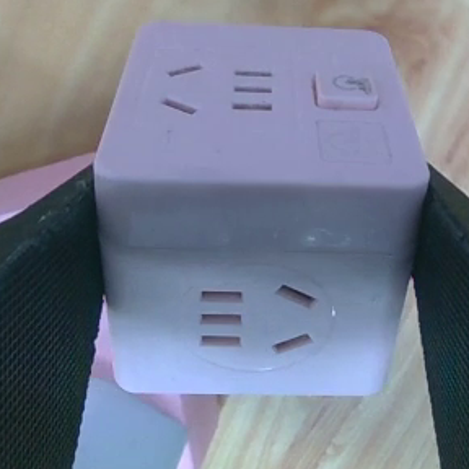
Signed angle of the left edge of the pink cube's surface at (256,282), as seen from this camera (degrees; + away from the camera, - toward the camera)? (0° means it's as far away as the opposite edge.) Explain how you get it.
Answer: Normal (right, down, forward): (-0.05, 0.63, -0.77)
Result: 2
